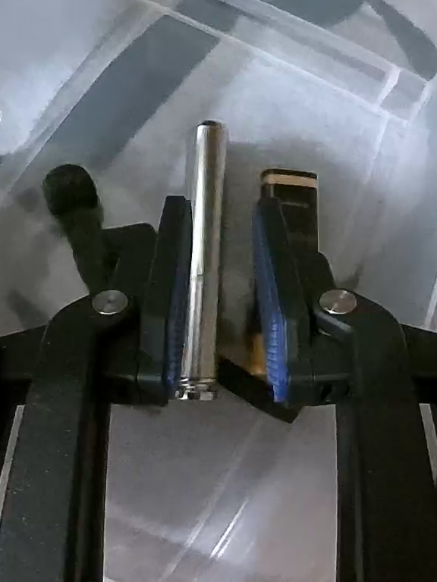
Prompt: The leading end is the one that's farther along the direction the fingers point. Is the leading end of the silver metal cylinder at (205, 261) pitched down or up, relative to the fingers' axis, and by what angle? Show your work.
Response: Ends: upper (210, 120); lower (201, 400)
Axis, lower to upper (right, down, forward): x=0.02, y=-0.98, z=0.18
Fingers: x=0.00, y=-0.62, z=0.79
Result: Up by 42 deg.

